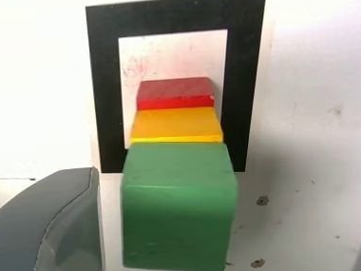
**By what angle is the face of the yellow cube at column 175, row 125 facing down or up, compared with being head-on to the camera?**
Up by 69°.

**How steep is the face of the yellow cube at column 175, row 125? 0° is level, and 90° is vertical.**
89°.

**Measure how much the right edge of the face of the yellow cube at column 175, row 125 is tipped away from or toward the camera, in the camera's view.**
Toward by 3°.

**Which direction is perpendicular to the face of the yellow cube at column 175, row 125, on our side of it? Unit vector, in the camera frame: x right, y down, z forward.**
[-0.01, -0.93, -0.38]

